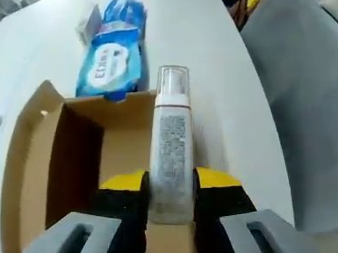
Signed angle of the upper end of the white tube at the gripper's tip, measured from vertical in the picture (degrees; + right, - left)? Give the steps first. Ends: upper [174, 66]; lower [170, 223]
Result: 1
